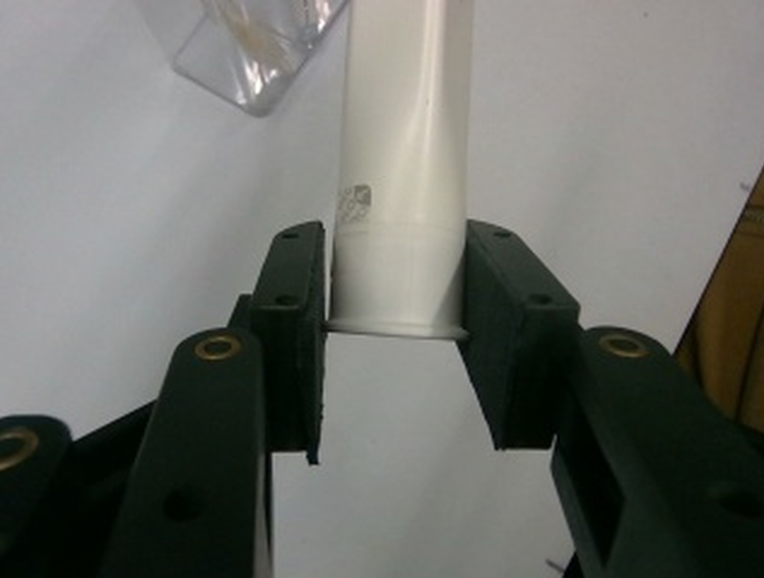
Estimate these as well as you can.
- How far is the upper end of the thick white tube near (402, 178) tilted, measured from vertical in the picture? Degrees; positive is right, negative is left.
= 2
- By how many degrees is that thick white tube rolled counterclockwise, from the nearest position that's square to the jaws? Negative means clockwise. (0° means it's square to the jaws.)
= -3
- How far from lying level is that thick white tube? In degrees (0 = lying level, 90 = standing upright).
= 4 deg
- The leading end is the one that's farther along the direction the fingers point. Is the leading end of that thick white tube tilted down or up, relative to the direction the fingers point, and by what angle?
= 66 deg up
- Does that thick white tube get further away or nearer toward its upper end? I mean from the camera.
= Further away
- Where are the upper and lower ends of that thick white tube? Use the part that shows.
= (409, 0) and (396, 335)
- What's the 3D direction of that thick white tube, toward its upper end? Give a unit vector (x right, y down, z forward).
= x=0.04, y=-0.99, z=0.12
